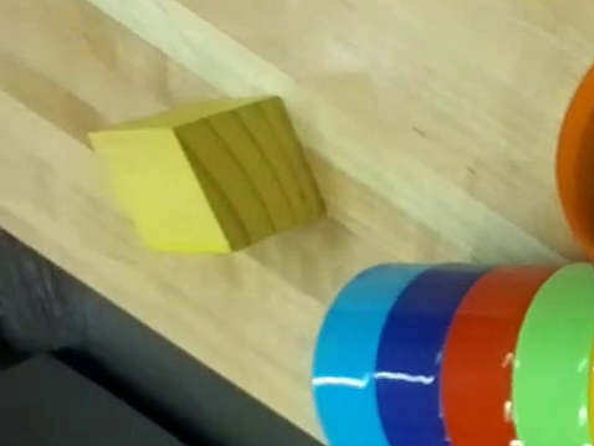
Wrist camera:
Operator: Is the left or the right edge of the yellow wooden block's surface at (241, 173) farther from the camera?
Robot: Right.
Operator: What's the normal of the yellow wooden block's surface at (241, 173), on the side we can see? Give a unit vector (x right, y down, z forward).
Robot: [0.65, -0.03, -0.76]
